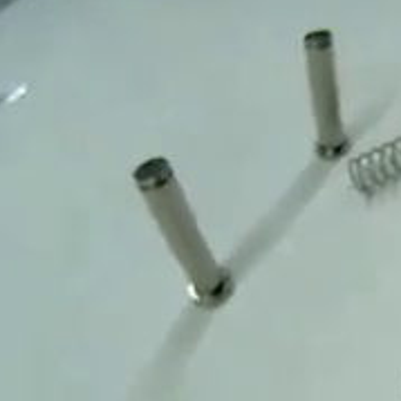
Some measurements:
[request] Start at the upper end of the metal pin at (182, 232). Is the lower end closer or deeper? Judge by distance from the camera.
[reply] Deeper.
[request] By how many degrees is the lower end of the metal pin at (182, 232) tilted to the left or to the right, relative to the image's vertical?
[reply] Right by 28 deg.
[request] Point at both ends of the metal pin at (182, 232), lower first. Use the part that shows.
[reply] (221, 302) and (147, 161)
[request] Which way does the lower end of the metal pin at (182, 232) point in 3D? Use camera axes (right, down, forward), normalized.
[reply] x=0.33, y=0.70, z=0.63
